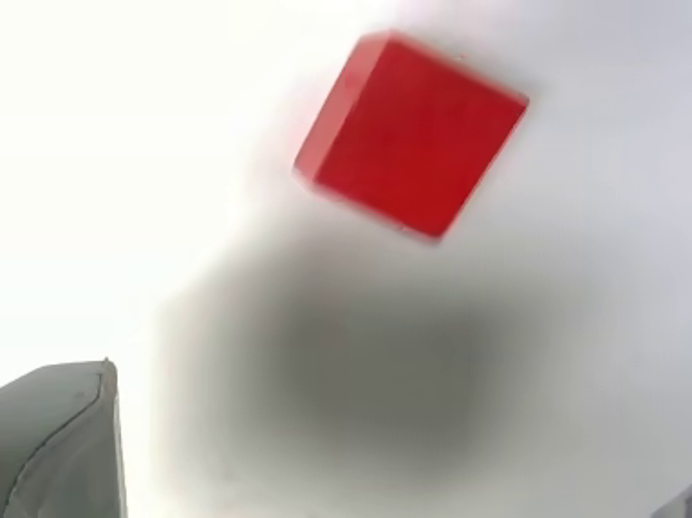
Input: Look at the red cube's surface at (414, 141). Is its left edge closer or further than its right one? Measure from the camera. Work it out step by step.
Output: Normal (right, down, forward): x=0.19, y=0.20, z=-0.96
Result: closer
